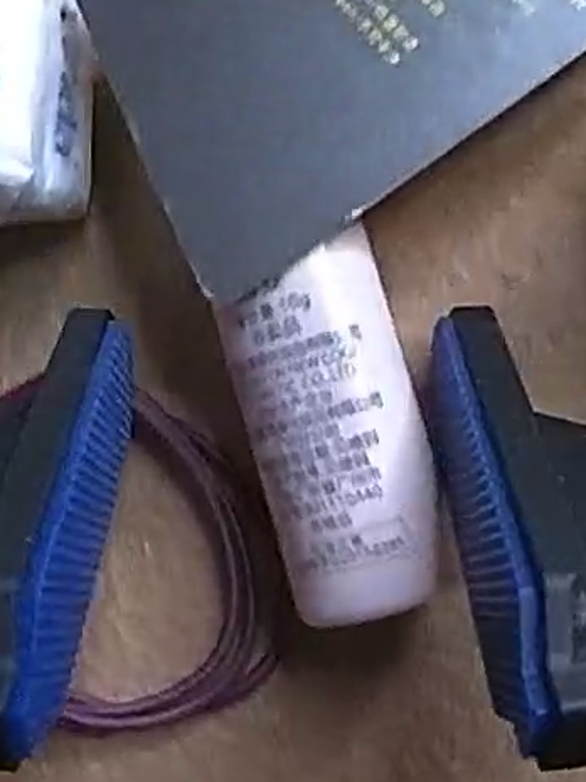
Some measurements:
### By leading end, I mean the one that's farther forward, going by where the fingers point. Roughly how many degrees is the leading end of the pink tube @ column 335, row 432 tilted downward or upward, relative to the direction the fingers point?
Up by 61 deg.

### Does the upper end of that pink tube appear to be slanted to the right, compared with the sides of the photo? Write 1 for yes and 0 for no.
0

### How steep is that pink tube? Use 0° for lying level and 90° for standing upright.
6 deg.

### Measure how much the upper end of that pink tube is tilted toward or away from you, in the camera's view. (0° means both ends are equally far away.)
Toward by 7 deg.

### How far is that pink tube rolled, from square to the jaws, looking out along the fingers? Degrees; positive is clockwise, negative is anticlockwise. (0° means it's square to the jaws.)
-17

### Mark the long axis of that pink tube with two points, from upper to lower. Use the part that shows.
column 284, row 242 and column 385, row 619

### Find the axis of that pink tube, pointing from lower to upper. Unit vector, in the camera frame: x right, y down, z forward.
(-0.25, -0.96, -0.07)

